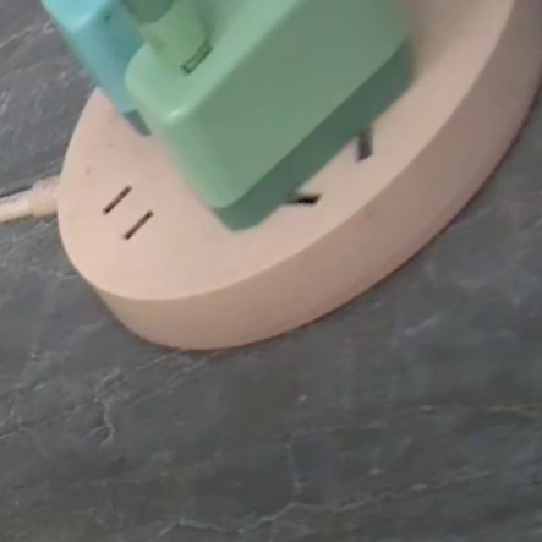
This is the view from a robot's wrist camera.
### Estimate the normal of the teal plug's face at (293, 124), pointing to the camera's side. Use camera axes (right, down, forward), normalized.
[0.53, 0.59, -0.61]

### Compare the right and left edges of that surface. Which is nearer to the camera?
the left edge

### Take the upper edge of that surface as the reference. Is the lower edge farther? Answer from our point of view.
yes

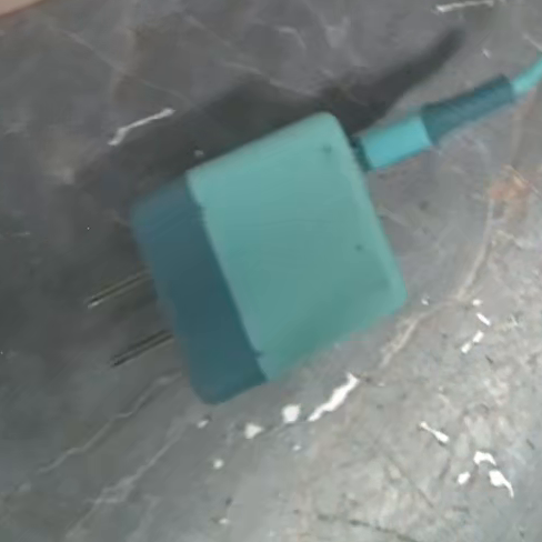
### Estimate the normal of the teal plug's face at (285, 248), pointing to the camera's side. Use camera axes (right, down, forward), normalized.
[0.11, 0.16, -0.98]

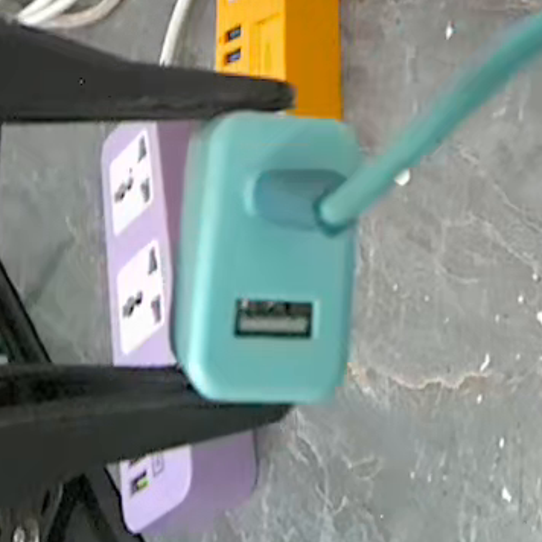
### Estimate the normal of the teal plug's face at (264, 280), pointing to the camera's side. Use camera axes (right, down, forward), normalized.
[0.13, 0.11, -0.98]

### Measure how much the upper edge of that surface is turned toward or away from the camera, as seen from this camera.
toward the camera by 7°

